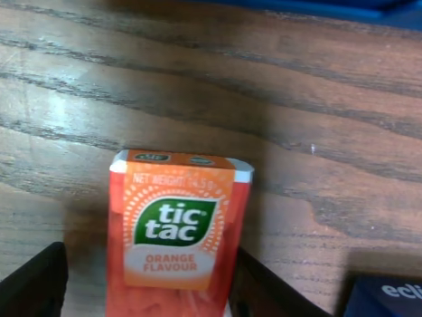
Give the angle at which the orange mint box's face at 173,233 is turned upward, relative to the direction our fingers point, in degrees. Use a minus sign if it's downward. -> 13
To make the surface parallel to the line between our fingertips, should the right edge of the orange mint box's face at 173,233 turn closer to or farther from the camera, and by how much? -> turn it closer to the camera by 4°
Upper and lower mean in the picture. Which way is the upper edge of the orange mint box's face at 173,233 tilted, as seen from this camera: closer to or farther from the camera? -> closer to the camera
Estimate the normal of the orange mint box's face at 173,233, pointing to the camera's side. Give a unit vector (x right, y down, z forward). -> (0.23, 0.25, -0.94)
